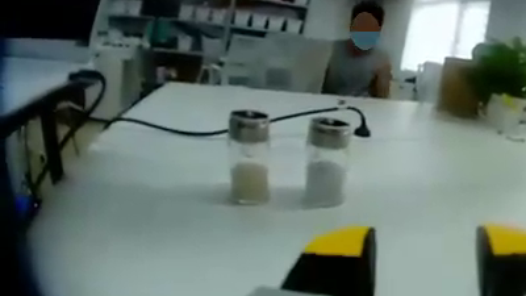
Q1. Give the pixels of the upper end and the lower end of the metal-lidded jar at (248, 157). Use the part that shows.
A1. (248, 111) and (252, 203)

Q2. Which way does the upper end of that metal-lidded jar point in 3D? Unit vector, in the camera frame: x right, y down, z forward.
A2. (0.01, -0.93, -0.38)

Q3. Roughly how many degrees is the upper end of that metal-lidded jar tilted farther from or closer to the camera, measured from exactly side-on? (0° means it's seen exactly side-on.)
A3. Closer by 25 degrees

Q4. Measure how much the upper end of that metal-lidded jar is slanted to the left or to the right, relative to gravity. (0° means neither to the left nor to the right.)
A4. Left by 2 degrees

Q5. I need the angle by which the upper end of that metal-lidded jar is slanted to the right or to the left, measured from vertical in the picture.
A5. Left by 3 degrees

